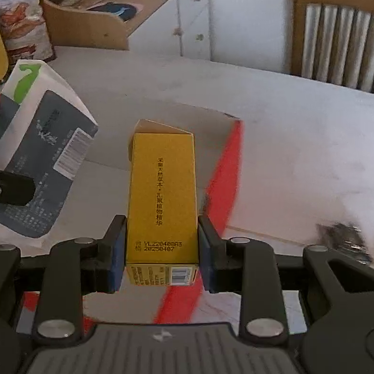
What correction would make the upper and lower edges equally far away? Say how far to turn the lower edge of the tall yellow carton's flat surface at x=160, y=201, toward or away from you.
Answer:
Turn it 30° away from me
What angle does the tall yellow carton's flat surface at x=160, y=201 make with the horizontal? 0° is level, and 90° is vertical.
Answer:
8°
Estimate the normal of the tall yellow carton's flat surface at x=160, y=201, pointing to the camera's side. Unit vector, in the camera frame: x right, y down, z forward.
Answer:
[0.04, -0.54, -0.84]
